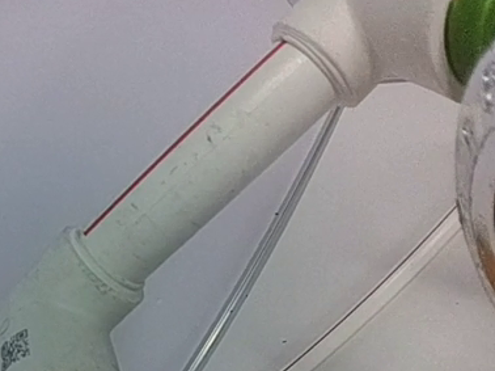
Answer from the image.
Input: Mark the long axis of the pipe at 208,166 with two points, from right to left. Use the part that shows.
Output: 314,65 and 103,267
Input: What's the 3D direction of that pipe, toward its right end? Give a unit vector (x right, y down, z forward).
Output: x=0.74, y=-0.68, z=0.02
